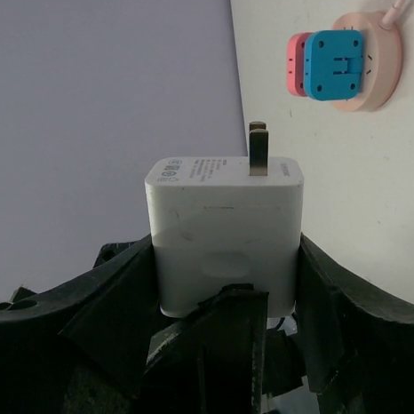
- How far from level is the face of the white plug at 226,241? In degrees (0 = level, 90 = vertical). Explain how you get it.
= Normal (right, down, forward): x=-0.08, y=0.40, z=-0.91
Up: x=-0.96, y=0.17, z=-0.21
Result: 71 degrees
